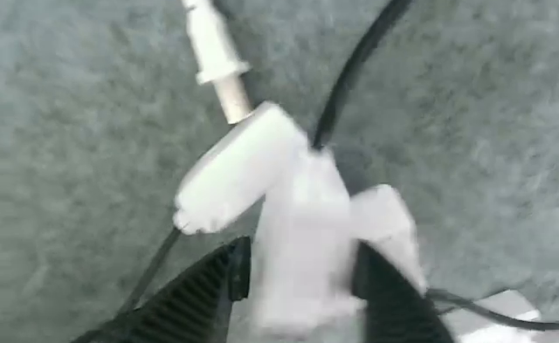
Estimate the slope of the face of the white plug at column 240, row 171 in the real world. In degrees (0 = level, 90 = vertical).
1 degree.

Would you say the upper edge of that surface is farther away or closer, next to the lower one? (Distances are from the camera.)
Closer.

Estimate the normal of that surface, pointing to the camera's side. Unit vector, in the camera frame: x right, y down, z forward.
(0.14, 0.28, -0.95)

